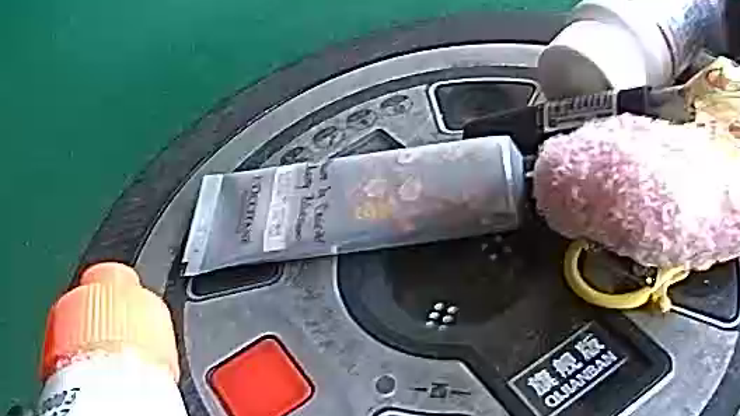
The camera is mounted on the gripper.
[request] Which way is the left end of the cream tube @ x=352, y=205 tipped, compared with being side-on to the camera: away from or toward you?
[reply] Away from me.
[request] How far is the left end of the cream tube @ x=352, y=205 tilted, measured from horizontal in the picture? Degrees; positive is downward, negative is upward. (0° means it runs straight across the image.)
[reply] 8
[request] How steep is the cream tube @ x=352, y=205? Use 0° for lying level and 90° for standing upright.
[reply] 8°.
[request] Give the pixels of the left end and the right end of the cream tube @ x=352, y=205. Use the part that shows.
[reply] x=175, y=229 and x=527, y=183
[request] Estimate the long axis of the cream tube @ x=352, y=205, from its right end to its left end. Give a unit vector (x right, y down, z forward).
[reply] [-0.93, 0.12, 0.34]
